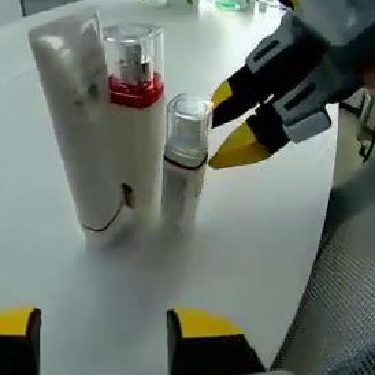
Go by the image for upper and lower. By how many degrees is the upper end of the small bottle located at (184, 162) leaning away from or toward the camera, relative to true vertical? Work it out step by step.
Ends: upper (191, 95); lower (175, 229)
Axis, lower to upper (right, down, forward): [0.11, -0.71, -0.69]
Up: [0.11, -0.69, -0.71]
Result: Away by 1 deg

